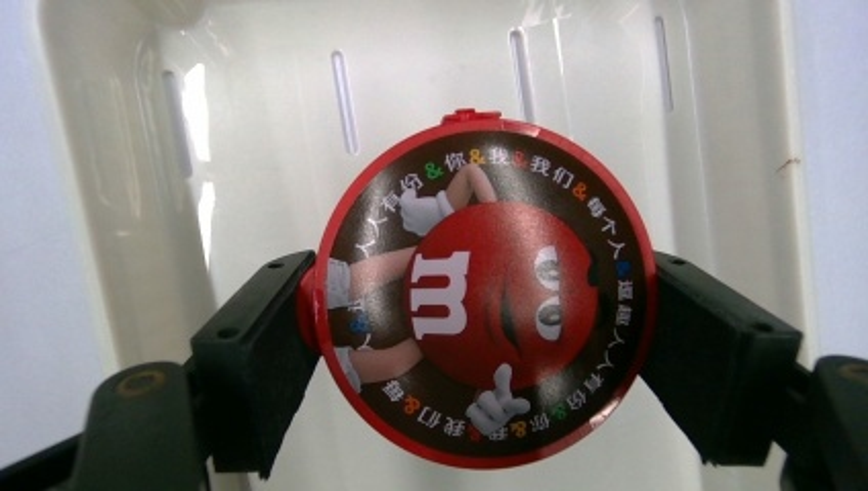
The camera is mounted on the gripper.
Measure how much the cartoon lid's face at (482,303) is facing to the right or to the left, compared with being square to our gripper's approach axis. 1 degree right
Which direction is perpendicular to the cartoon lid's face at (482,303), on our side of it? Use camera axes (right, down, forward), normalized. (0.02, 0.06, -1.00)
